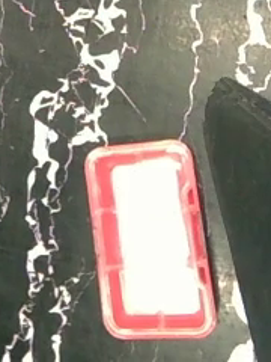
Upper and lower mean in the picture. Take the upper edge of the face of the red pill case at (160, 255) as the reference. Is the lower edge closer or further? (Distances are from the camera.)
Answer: further
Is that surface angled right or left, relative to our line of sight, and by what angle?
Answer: left by 6 degrees
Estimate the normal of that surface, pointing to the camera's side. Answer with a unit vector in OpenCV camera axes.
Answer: (-0.14, 0.14, -0.98)
